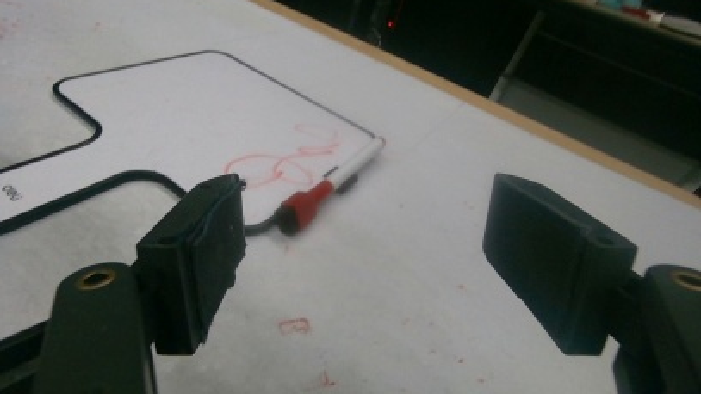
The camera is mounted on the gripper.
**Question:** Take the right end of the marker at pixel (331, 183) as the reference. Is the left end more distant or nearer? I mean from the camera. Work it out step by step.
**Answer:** Ends: left (278, 226); right (385, 140)
Axis, right to left (right, down, forward): [-0.45, 0.42, -0.79]
Result: Nearer.

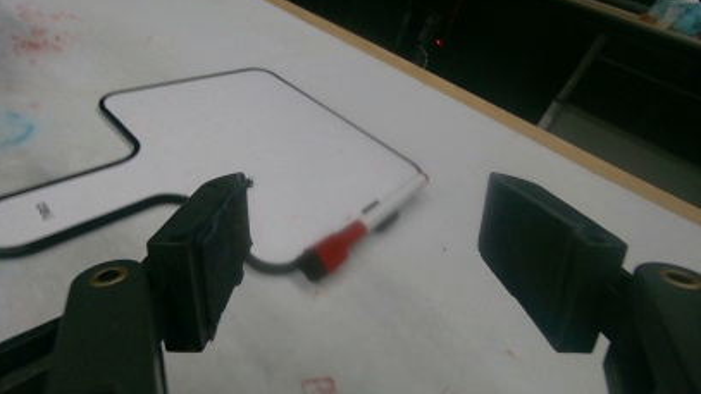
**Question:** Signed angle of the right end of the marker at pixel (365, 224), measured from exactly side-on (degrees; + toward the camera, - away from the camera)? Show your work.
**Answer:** Ends: right (426, 175); left (303, 273)
Axis, left to right (right, down, forward): [0.55, -0.36, 0.75]
Result: -51

